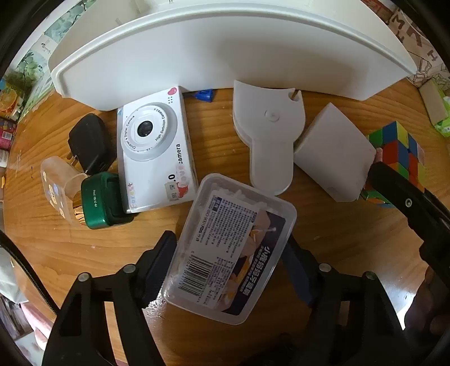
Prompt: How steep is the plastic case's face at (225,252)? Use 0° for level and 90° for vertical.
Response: 4°

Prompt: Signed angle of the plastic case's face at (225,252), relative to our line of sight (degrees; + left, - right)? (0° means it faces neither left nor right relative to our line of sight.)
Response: -1

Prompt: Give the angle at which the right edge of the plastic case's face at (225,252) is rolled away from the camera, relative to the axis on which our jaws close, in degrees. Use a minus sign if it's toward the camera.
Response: 0

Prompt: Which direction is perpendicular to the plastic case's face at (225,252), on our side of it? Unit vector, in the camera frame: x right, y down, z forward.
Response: x=0.02, y=-0.16, z=-0.99

